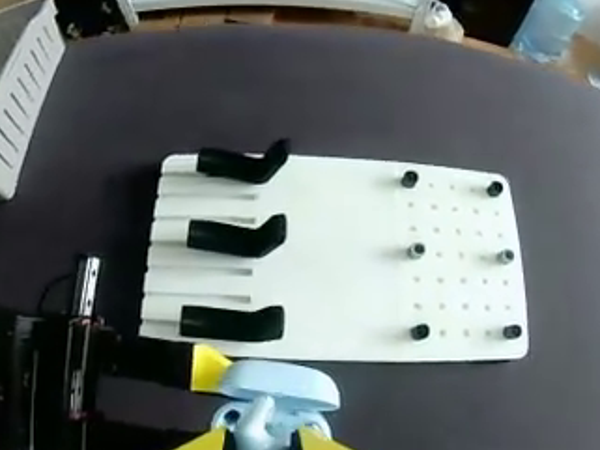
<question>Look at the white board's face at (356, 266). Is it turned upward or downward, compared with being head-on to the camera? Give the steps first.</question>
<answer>Normal (right, down, forward): (0.04, -0.38, -0.92)
Result: Upward.</answer>
